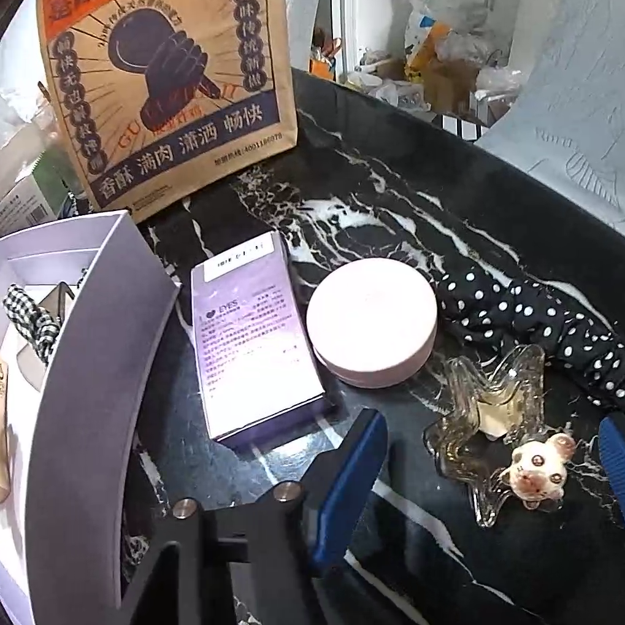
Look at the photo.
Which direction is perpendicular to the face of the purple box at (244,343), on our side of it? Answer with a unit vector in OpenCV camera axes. [-0.26, -0.54, -0.80]
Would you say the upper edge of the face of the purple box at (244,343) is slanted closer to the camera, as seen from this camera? no
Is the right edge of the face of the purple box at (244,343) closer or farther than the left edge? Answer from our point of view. closer
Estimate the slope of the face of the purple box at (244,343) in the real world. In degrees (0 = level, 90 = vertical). 1°
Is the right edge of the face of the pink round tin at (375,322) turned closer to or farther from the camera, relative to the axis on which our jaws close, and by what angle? farther from the camera by 7°
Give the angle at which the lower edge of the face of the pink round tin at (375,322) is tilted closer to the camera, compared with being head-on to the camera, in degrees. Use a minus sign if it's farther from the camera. 30
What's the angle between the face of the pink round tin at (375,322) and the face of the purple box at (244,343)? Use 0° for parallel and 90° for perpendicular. 1°
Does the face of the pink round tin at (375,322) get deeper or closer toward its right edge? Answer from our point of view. closer
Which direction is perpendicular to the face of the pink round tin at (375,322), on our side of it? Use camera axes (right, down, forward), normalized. [-0.26, -0.52, -0.81]
